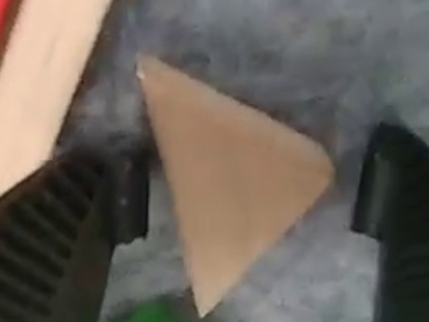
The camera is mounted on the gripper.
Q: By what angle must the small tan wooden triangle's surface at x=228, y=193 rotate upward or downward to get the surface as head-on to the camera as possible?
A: Turn it 34 degrees up.
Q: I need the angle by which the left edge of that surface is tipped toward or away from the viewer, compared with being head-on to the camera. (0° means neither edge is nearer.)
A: 3 degrees toward.
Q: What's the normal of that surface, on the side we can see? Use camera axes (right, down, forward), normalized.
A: [0.03, 0.52, -0.85]
